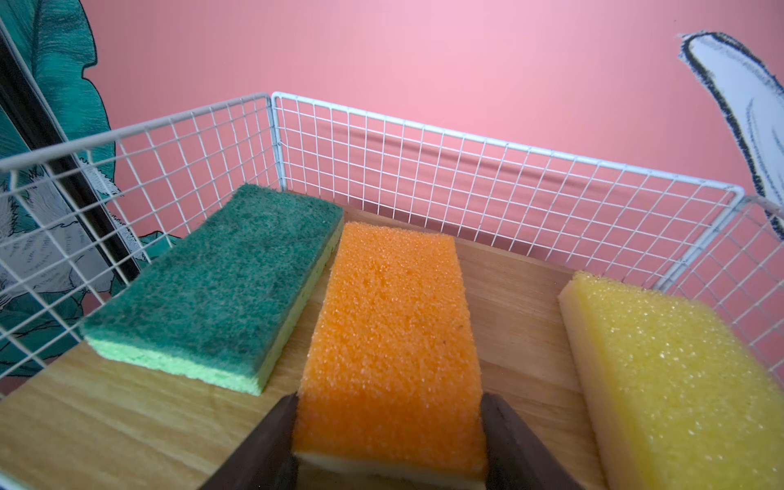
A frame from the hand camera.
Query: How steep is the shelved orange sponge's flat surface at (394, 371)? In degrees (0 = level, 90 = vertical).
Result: 1 degree.
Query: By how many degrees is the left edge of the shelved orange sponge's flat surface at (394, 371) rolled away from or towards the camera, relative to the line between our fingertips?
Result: 5 degrees towards the camera.
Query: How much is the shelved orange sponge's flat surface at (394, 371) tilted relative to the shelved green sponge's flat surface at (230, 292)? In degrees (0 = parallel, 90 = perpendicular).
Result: 3 degrees.
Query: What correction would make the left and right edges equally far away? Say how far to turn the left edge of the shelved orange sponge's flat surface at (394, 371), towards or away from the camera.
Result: Turn it 7 degrees away from the camera.
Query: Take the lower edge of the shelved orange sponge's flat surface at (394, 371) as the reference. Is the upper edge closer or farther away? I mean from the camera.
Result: Farther away.
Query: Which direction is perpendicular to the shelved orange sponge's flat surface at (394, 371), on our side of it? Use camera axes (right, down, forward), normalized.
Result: (0.09, -0.79, -0.61)
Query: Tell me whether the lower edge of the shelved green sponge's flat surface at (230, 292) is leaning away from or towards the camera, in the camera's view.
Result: Towards the camera.
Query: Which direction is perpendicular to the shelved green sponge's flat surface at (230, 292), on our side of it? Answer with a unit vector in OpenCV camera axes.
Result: (0.14, -0.77, -0.62)
